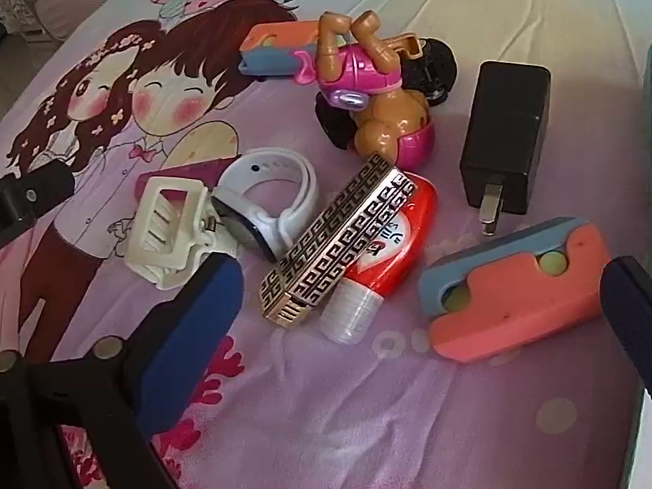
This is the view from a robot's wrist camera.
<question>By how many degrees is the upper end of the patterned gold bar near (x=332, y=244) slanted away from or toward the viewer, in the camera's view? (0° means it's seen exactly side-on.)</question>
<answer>15° toward the viewer</answer>
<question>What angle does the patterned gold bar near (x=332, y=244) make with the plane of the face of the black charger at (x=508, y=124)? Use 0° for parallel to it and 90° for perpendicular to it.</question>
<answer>12°</answer>
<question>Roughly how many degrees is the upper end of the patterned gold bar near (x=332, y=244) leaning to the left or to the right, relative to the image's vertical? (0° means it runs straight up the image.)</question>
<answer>40° to the right</answer>
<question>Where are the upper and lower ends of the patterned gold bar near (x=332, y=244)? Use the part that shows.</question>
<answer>(x=396, y=167) and (x=269, y=319)</answer>
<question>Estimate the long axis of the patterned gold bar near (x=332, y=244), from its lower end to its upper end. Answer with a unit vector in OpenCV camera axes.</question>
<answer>(0.62, -0.75, -0.25)</answer>
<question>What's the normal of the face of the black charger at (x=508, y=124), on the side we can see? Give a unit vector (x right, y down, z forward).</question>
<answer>(-0.37, -0.29, -0.88)</answer>
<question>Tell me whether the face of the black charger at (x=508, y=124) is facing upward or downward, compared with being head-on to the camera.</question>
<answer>upward</answer>
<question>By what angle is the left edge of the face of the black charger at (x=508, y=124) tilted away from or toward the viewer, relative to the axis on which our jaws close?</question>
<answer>11° away from the viewer</answer>
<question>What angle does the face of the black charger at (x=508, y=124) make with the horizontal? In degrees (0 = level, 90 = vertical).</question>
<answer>7°</answer>
